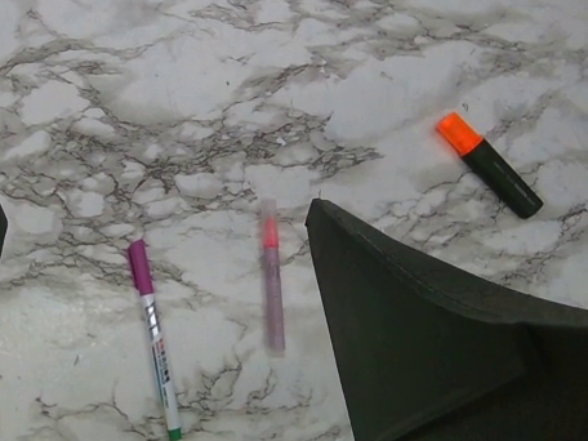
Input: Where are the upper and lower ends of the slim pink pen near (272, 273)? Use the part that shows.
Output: (268, 200) and (276, 351)
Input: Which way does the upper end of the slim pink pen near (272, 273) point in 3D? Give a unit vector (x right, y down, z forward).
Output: (-0.06, -0.98, 0.20)
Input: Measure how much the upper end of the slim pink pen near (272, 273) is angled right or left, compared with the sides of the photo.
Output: left by 3 degrees
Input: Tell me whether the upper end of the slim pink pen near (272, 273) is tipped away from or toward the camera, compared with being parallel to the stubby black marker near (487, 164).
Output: away
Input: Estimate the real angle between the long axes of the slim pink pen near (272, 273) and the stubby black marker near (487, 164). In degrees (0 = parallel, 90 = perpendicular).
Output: 38 degrees
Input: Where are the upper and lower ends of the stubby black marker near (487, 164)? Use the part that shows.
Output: (444, 118) and (533, 213)
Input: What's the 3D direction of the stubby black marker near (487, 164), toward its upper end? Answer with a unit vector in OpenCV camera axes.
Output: (-0.63, -0.78, -0.04)
